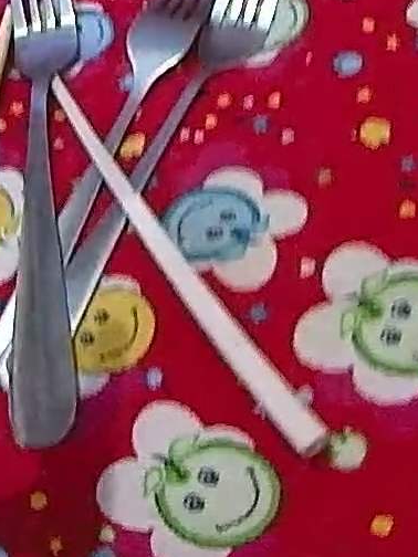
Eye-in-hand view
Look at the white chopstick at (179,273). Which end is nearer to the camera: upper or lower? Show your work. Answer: Ends: upper (53,79); lower (322,450)
Axis, lower to upper (right, down, forward): (-0.47, -0.64, 0.61)
Result: lower
